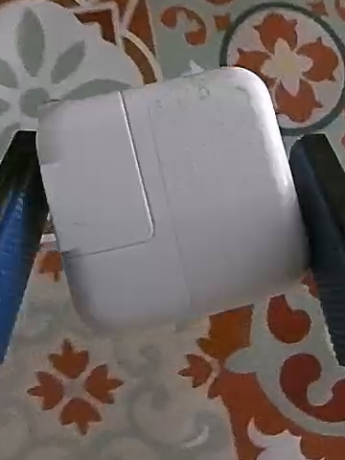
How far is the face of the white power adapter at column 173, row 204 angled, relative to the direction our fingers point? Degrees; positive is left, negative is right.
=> -2
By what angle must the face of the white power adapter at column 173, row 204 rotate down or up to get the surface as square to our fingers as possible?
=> turn it 35 degrees down
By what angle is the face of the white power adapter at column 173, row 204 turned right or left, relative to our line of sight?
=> 3 degrees right
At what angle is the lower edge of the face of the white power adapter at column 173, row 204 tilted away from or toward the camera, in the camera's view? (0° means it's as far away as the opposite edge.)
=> 0 degrees
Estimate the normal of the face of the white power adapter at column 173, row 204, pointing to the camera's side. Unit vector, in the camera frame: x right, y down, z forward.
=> (0.05, 0.04, -1.00)
